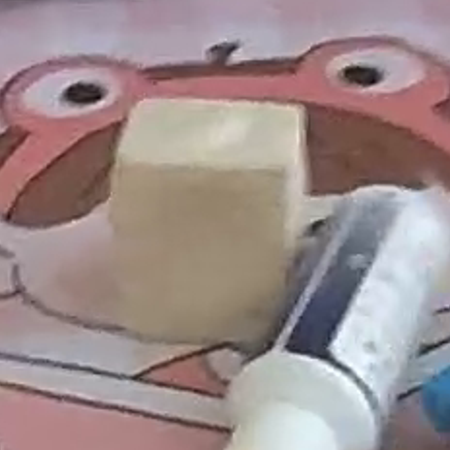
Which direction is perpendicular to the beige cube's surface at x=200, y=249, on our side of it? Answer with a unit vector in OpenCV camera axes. (-0.12, 0.52, -0.84)
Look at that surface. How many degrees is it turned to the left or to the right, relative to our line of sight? 9 degrees left.
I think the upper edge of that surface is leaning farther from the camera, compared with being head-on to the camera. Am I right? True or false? False.
